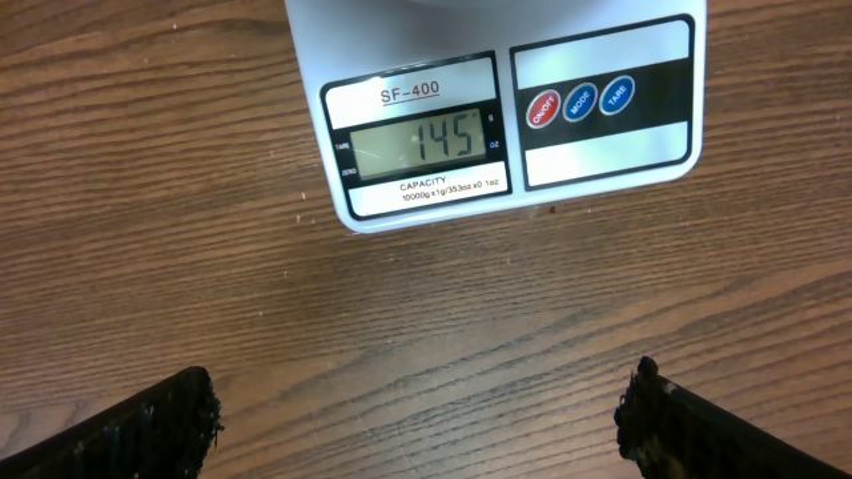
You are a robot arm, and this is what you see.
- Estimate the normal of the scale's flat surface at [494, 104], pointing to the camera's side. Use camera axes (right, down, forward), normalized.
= x=0.00, y=0.33, z=-0.94
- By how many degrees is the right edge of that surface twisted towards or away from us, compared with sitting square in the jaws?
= 0°.
